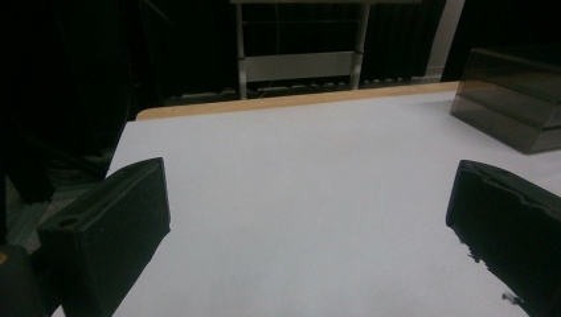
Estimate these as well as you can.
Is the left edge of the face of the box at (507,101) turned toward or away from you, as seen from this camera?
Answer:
away
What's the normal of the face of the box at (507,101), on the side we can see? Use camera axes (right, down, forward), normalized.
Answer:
[-0.96, 0.14, -0.26]
